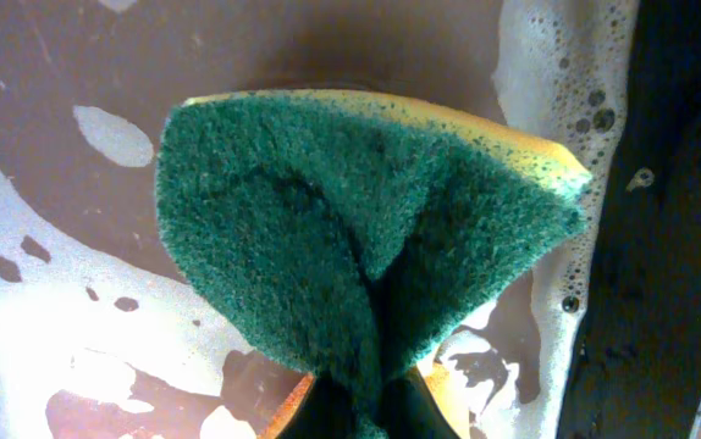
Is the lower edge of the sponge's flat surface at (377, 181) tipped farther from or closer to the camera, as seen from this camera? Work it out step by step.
Normal (right, down, forward): x=-0.18, y=0.24, z=-0.96
Result: Farther.
